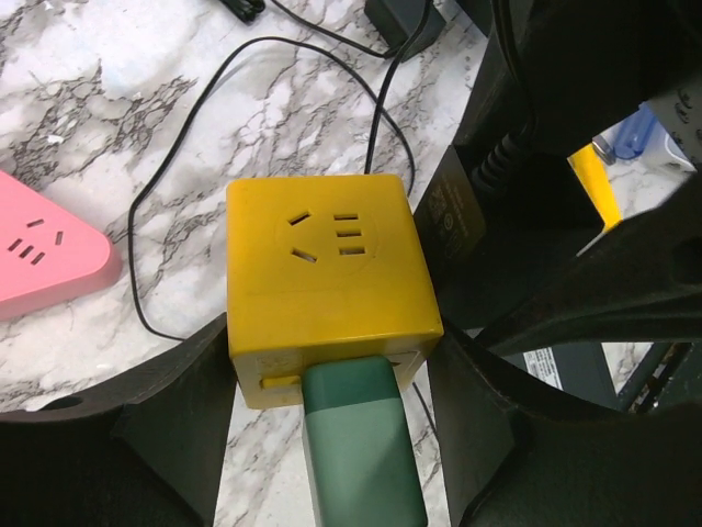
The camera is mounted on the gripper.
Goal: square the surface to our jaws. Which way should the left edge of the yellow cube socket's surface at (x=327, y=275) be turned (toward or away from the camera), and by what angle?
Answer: turn it 7° away from the camera
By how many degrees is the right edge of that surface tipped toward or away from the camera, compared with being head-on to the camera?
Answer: 5° away from the camera
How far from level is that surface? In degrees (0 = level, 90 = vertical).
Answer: 26°
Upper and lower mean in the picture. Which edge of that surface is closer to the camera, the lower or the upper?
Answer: the lower edge
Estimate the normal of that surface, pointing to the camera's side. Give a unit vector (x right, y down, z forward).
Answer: (0.12, -0.54, -0.83)
